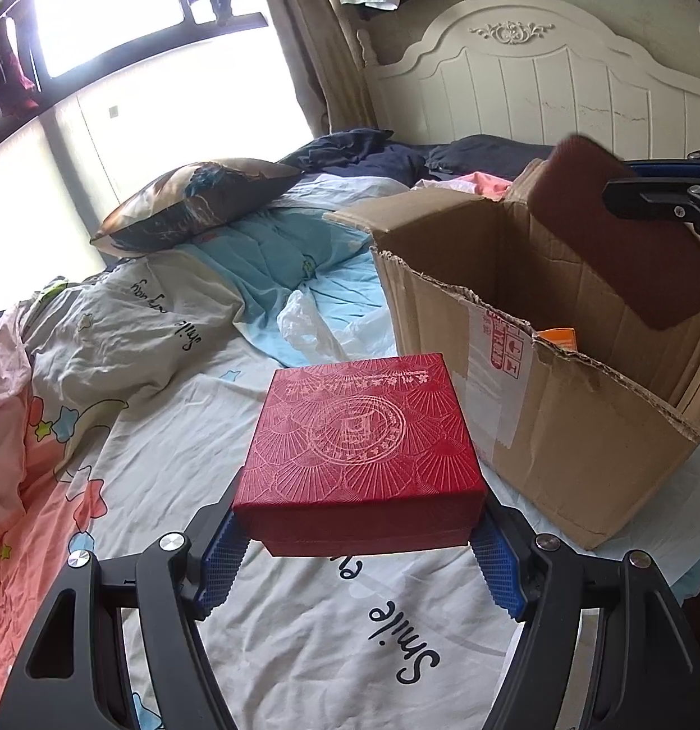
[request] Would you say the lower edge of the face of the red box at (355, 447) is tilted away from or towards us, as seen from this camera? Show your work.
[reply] Normal (right, down, forward): x=-0.12, y=-0.83, z=-0.55
Result: Towards.
